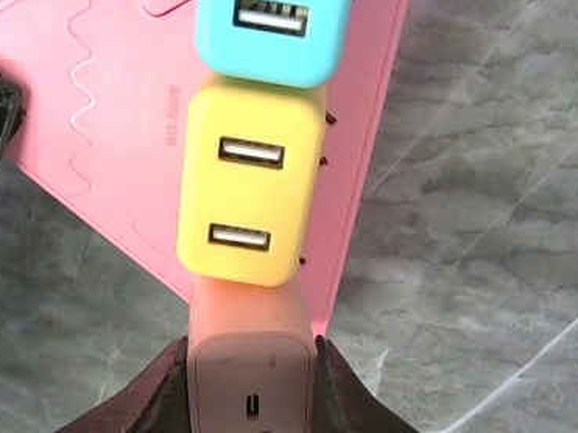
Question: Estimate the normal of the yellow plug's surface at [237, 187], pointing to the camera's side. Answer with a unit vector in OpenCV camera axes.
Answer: (-0.05, 0.47, -0.88)

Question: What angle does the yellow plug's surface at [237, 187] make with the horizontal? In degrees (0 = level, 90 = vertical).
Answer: 16°

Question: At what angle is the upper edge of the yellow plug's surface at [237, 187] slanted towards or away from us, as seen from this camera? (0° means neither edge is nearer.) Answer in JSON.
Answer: {"direction": "towards", "degrees": 26}

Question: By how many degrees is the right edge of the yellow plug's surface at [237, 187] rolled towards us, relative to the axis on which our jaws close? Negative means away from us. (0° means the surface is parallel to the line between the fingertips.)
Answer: 3

